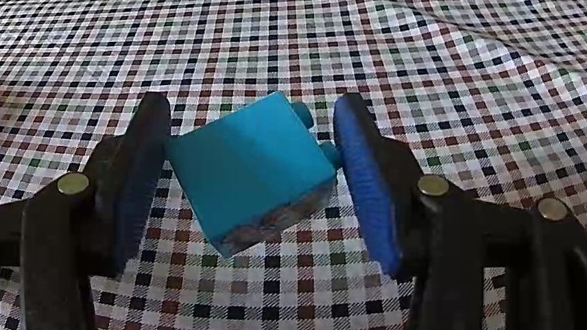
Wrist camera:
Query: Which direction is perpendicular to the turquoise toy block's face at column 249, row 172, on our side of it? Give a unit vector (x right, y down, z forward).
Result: x=0.07, y=-0.38, z=-0.92
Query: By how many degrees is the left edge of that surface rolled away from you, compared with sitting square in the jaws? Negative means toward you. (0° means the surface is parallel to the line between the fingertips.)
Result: 1
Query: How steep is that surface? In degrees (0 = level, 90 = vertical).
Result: 17 degrees.
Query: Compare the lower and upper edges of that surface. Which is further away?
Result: Upper.
